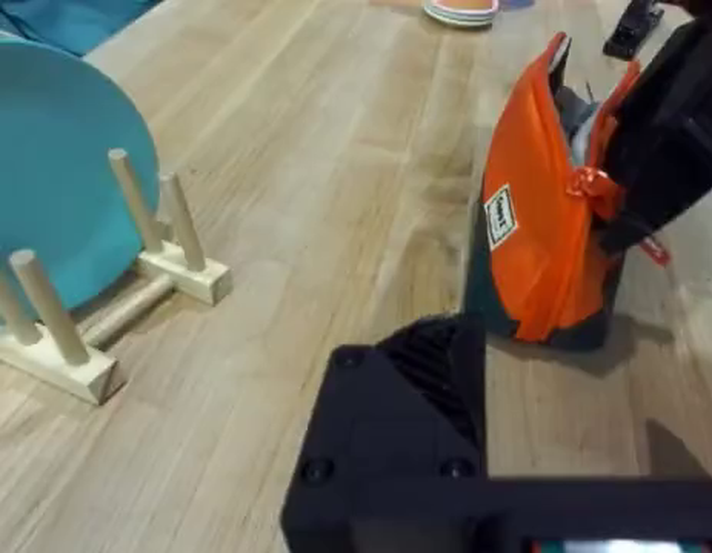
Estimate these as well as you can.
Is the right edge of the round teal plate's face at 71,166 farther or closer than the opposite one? Farther.
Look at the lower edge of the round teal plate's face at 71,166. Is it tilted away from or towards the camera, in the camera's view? Away.
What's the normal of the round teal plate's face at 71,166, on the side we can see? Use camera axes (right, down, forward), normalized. [0.80, 0.30, -0.53]
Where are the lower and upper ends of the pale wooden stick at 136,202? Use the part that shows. 157,252 and 113,149
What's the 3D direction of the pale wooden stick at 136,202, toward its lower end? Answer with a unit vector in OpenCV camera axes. [0.08, 0.74, 0.67]
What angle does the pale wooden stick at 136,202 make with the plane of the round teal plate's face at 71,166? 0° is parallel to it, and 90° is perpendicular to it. 4 deg.
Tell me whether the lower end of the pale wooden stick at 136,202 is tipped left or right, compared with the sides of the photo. Right.
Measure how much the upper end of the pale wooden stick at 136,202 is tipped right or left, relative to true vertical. Left by 3 deg.
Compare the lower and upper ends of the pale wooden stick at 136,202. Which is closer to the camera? Upper.
